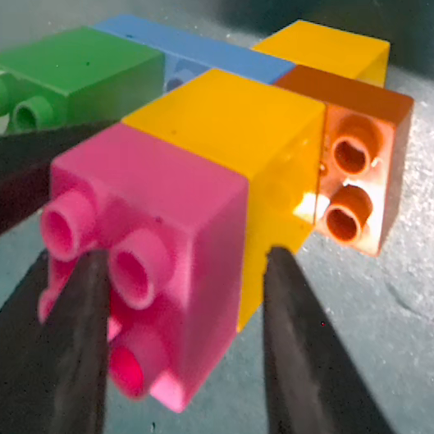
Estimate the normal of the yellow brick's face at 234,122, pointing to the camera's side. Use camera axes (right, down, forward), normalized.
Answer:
x=0.09, y=-0.79, z=-0.60
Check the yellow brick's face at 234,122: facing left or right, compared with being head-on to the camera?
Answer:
Right
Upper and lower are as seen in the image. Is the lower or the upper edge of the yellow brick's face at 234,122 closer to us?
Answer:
Lower
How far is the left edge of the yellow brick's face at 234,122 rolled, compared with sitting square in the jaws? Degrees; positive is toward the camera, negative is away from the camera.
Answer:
3
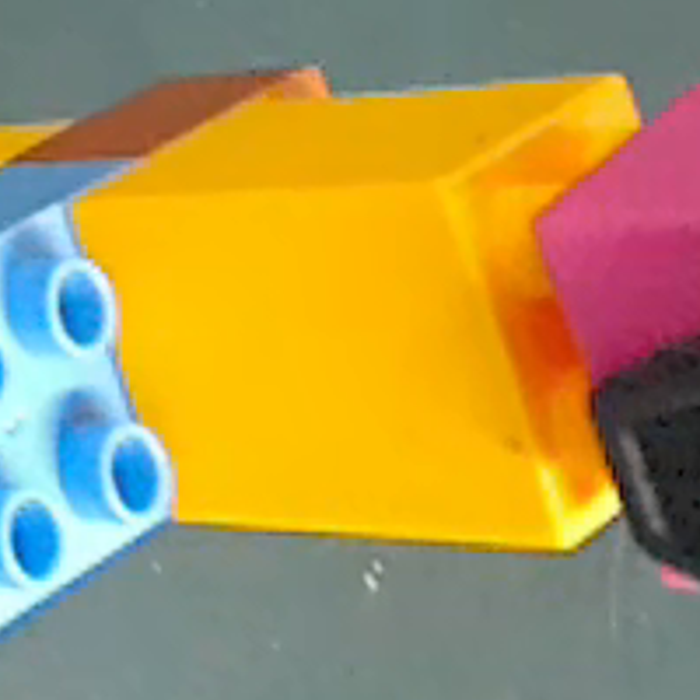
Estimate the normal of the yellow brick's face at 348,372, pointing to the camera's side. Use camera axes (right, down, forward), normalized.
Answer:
x=-0.38, y=0.39, z=-0.84
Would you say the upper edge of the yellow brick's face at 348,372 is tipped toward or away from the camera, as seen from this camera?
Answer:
Toward
